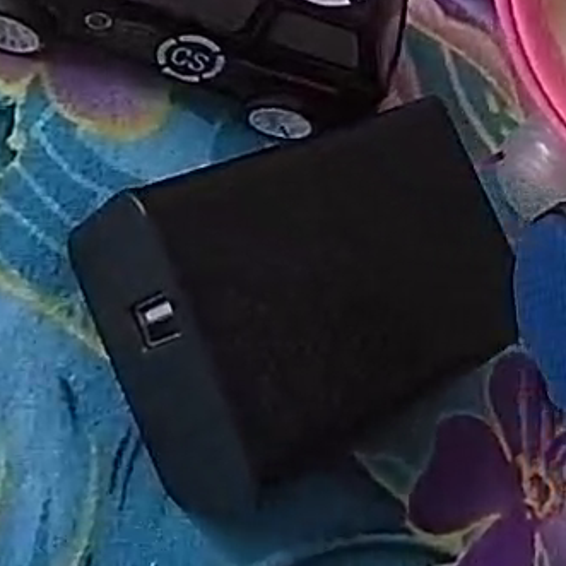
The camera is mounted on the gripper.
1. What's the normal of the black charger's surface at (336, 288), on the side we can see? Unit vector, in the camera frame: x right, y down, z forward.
(0.48, -0.19, -0.85)
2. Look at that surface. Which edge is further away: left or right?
the right edge
